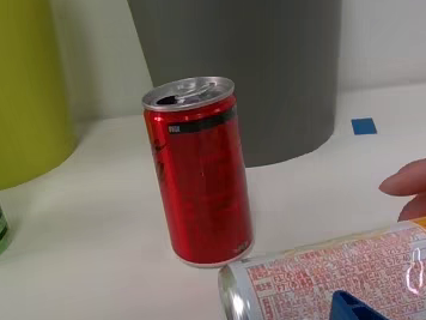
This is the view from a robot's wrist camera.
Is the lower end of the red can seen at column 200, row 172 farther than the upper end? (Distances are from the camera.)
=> yes
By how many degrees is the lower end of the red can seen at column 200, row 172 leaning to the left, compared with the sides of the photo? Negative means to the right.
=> -10
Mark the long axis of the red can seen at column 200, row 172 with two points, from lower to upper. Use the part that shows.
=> column 217, row 265 and column 183, row 79
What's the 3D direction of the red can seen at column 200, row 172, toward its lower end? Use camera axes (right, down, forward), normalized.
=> x=0.15, y=0.90, z=0.41
